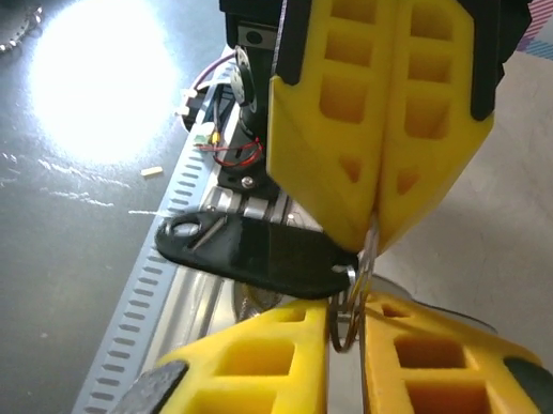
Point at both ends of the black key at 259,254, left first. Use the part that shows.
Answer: 157,230 and 355,278
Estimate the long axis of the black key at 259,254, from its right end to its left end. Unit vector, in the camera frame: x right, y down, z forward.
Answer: [-0.94, -0.22, 0.24]
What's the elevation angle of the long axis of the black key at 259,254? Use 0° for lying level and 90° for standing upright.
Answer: 11 degrees
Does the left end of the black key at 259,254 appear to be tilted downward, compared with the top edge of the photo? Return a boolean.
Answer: False
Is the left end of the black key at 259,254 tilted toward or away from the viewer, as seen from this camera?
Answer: Away from the viewer
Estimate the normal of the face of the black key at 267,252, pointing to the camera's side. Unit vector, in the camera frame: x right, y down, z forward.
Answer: [-0.02, -0.72, -0.69]
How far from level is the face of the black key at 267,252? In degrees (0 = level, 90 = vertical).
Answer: 23 degrees
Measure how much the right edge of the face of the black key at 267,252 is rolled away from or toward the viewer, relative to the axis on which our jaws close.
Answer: 5 degrees away from the viewer
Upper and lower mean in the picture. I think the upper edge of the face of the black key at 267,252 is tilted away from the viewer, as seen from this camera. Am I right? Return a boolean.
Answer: True
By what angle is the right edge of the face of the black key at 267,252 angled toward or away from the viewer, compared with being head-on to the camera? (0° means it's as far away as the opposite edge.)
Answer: 3 degrees toward the viewer
